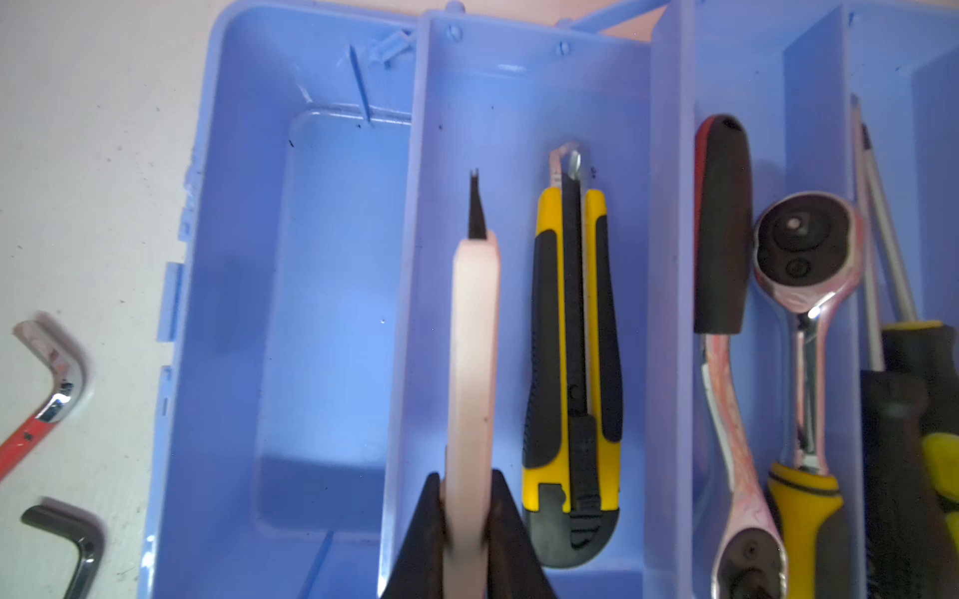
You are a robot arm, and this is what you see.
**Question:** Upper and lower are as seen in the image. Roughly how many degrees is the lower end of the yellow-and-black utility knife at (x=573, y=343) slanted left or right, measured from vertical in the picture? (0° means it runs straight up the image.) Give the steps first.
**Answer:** Ends: lower (x=577, y=574); upper (x=569, y=143)
Result: 1° right

